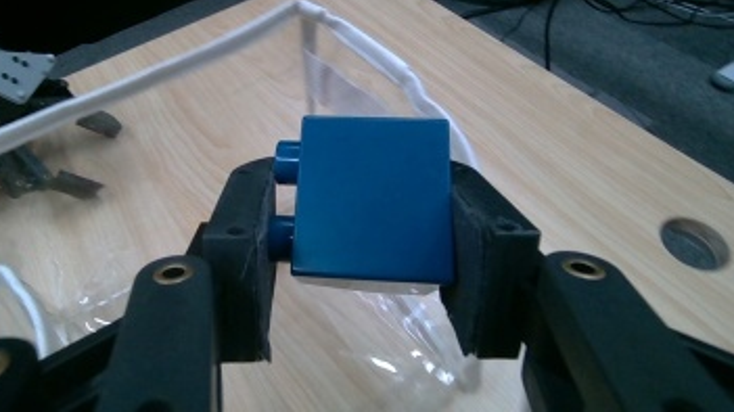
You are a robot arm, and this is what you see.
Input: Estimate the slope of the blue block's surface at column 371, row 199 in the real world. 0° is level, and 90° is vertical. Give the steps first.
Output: Normal (right, down, forward): (0.05, -0.25, -0.97)
Up: (0.05, -0.55, -0.84)
Result: 18 degrees
